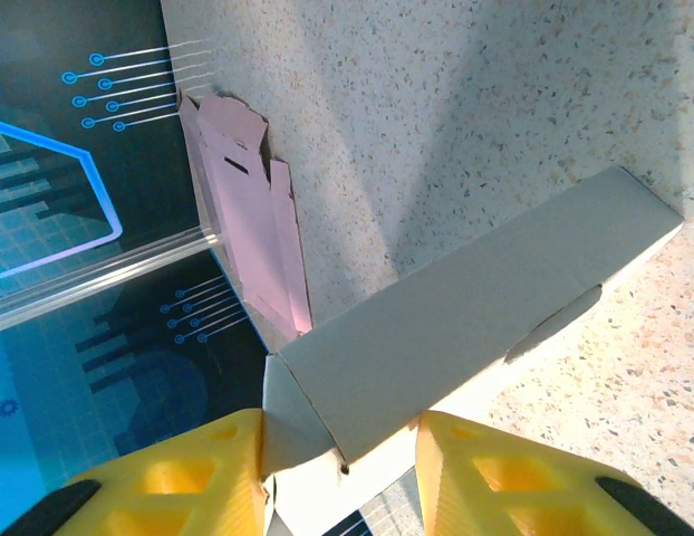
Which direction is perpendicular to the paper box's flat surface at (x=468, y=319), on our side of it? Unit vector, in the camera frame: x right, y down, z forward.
x=0.12, y=-0.57, z=-0.81

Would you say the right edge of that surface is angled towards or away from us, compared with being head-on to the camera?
Away

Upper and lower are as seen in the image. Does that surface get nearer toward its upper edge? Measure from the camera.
No

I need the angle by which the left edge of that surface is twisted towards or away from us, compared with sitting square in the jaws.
Towards by 7 degrees

